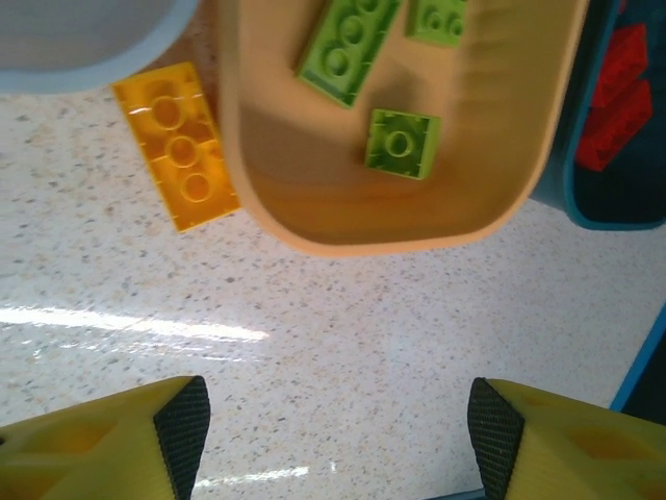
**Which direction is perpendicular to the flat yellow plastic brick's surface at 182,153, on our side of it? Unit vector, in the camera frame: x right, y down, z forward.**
(0.40, 0.31, -0.86)

